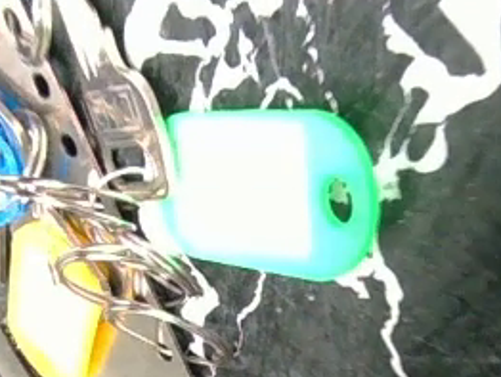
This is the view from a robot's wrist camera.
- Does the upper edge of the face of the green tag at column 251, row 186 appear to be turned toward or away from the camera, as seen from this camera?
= toward the camera
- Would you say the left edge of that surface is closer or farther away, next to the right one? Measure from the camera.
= farther away
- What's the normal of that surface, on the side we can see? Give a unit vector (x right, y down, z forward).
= [-0.74, 0.16, -0.65]
